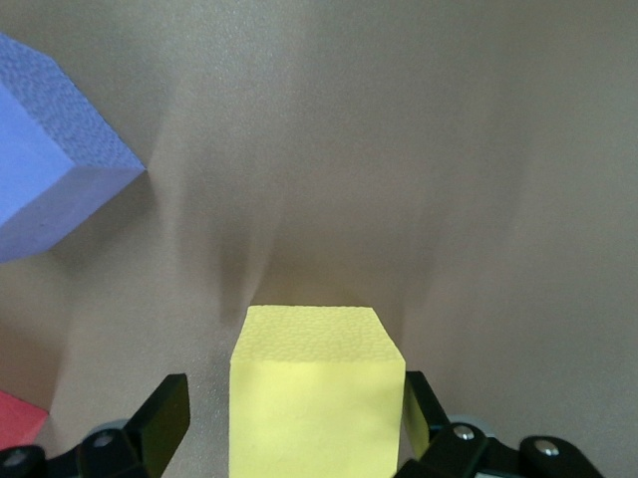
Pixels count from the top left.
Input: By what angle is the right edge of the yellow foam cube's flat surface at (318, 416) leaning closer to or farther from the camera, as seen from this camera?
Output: 5 degrees farther.
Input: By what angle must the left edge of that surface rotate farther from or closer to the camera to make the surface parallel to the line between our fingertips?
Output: Turn it 4 degrees farther from the camera.
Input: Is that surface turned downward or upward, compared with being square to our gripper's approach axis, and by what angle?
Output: 2 degrees down.
